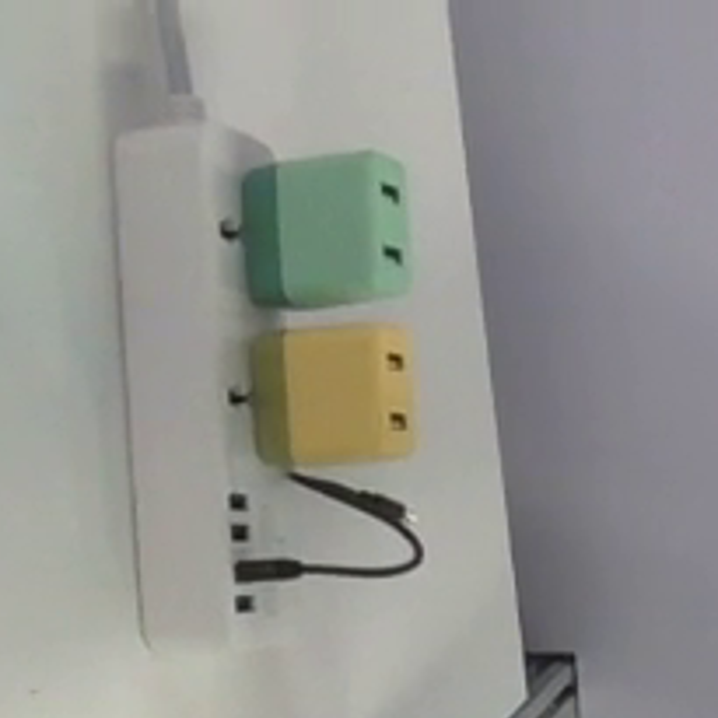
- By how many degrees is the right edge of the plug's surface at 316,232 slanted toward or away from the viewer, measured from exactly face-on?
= toward by 27°
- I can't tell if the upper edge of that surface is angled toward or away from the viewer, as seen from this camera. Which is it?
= away
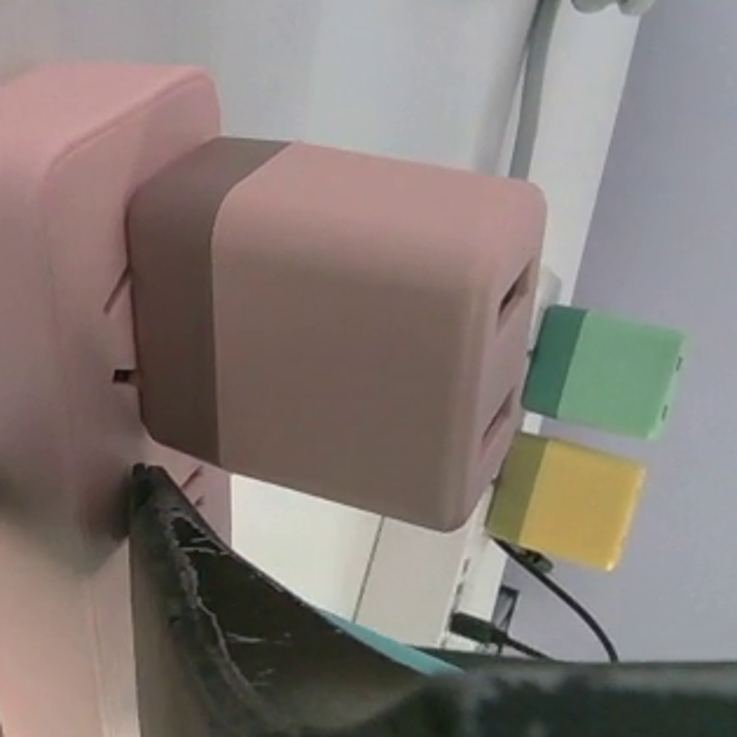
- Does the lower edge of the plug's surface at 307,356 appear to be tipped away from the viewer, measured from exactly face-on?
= yes
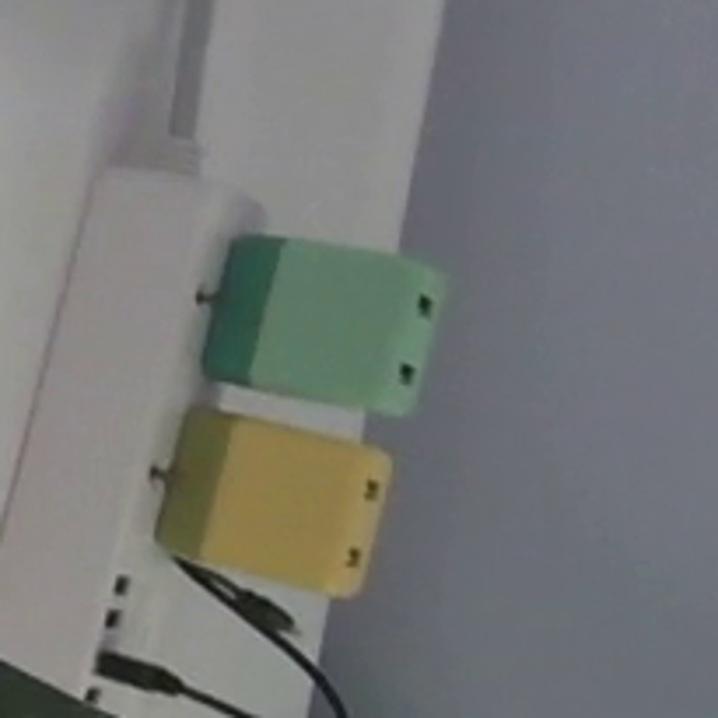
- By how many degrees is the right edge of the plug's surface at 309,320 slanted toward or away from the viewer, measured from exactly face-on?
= toward by 14°
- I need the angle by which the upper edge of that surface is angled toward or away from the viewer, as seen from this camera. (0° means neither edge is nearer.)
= away by 9°
